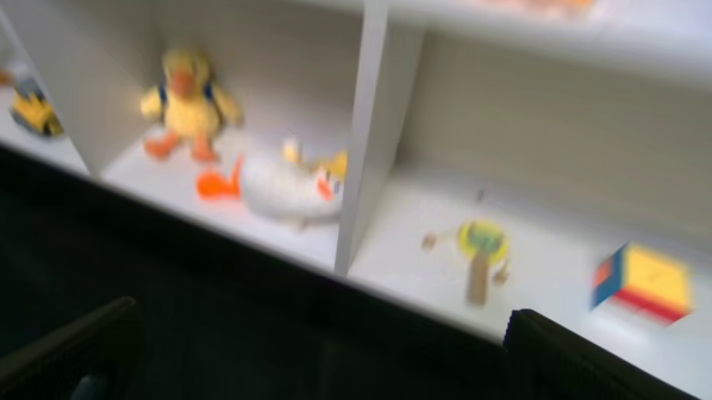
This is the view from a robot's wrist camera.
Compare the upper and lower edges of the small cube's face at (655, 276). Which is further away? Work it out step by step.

Normal (right, down, forward): (0.11, -0.59, -0.80)
Result: the upper edge

